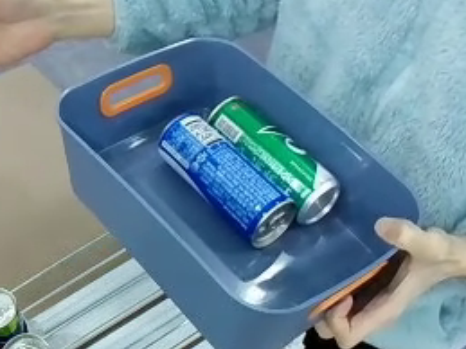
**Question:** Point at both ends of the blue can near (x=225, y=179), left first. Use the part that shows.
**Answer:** (x=168, y=126) and (x=282, y=234)

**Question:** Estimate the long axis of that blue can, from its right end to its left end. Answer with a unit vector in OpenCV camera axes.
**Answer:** (-0.65, -0.62, 0.45)

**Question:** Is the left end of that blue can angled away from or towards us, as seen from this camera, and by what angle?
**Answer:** 27 deg away from us

